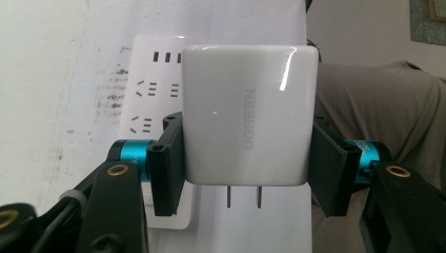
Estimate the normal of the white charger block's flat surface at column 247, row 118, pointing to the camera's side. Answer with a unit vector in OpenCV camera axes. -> [-0.03, 0.22, -0.98]
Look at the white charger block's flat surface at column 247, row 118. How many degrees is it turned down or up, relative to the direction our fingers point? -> up by 5 degrees
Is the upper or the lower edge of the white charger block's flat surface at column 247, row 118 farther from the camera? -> the lower edge
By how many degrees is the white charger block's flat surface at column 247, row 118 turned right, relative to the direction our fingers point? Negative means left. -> -1
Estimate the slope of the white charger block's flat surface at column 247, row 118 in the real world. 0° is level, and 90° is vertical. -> 26 degrees
